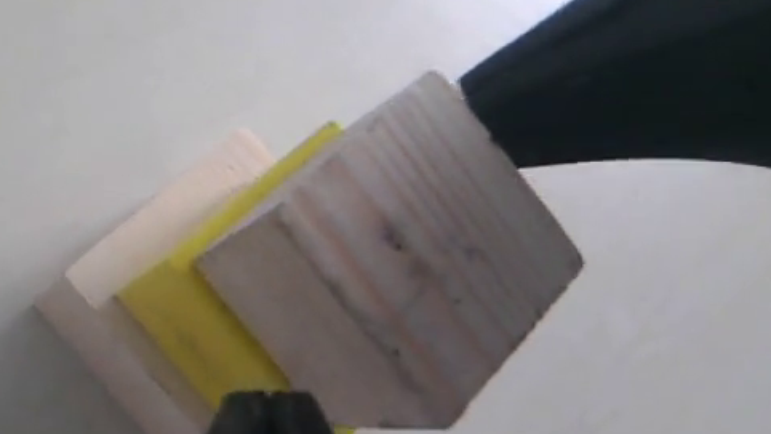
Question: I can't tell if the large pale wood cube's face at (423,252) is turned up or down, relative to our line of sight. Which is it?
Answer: Up.

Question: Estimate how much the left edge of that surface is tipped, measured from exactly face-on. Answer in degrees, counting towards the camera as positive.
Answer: 30

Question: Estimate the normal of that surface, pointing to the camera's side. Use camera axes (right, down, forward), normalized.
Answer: (0.45, -0.18, -0.87)

